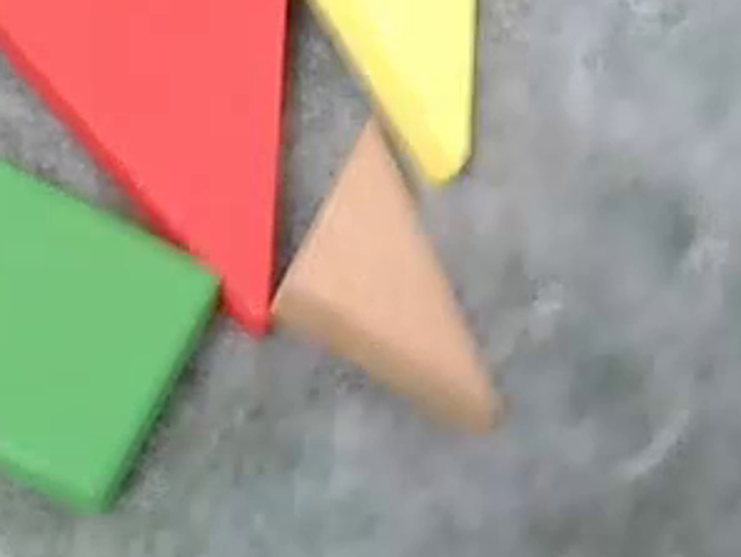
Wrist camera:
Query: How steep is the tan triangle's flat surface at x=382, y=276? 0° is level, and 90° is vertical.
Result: 13 degrees.
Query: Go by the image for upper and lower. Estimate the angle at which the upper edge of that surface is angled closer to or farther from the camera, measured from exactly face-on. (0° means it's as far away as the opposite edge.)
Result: 33 degrees farther.
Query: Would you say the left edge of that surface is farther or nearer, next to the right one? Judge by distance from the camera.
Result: Nearer.
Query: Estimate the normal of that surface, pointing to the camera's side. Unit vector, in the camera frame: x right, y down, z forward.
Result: x=0.37, y=-0.50, z=-0.78
